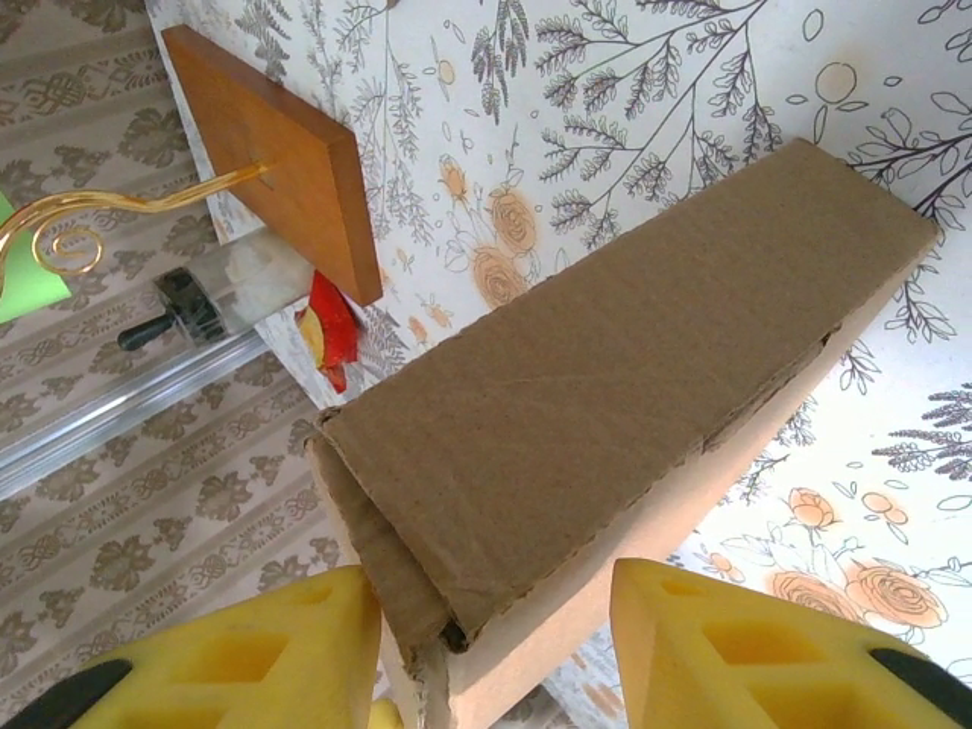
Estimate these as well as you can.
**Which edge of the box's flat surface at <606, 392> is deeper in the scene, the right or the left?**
The right edge.

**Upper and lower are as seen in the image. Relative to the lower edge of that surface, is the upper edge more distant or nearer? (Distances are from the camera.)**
More distant.

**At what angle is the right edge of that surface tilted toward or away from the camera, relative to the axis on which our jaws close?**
5 degrees away from the camera.

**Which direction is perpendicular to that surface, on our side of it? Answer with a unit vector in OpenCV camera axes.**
[0.07, -0.59, -0.81]

